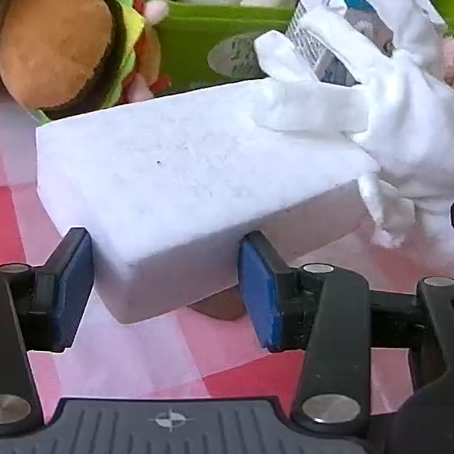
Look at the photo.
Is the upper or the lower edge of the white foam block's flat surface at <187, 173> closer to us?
the lower edge

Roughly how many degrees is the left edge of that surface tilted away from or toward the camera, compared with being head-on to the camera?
toward the camera by 13 degrees

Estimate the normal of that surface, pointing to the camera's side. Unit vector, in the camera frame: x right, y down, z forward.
(0.20, -0.66, -0.73)

